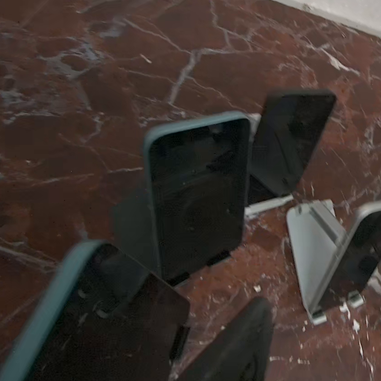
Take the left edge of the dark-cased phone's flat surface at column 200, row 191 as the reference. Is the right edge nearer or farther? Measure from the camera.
farther
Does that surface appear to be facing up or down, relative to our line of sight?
down
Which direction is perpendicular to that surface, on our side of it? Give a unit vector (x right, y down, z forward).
(0.42, 0.60, -0.68)
